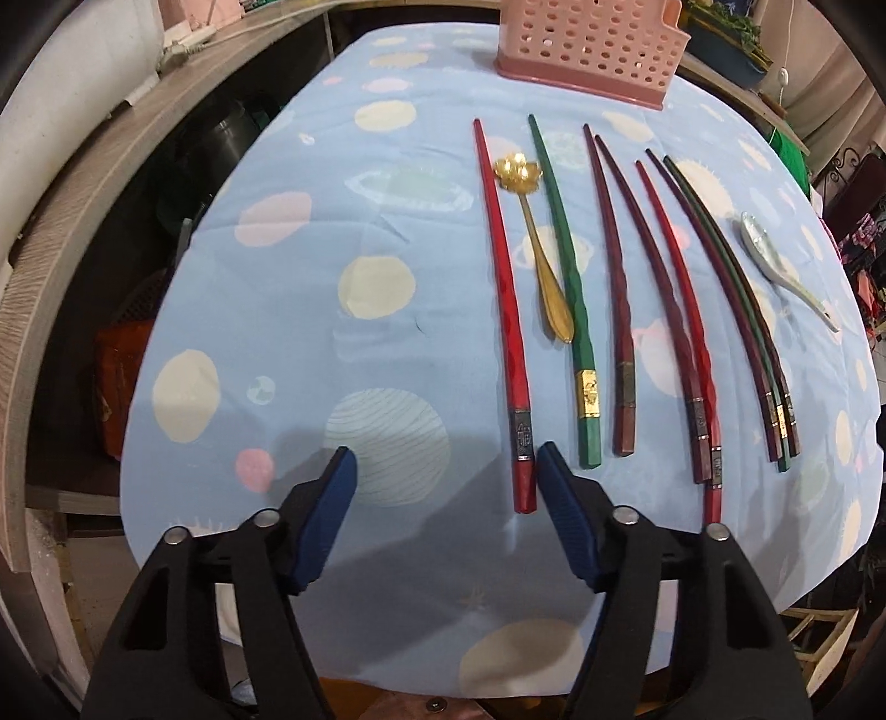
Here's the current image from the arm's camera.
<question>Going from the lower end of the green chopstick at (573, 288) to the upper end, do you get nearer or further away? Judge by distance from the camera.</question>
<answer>Further away.</answer>
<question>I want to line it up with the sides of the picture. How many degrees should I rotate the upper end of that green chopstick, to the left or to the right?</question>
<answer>Turn it 10 degrees right.</answer>
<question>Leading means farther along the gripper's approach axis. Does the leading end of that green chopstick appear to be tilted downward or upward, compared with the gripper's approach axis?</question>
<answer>Up.</answer>
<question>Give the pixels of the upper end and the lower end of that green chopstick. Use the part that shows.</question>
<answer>(529, 114) and (591, 468)</answer>
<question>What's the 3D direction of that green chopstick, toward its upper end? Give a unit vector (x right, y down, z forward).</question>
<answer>(0.03, -0.94, 0.35)</answer>
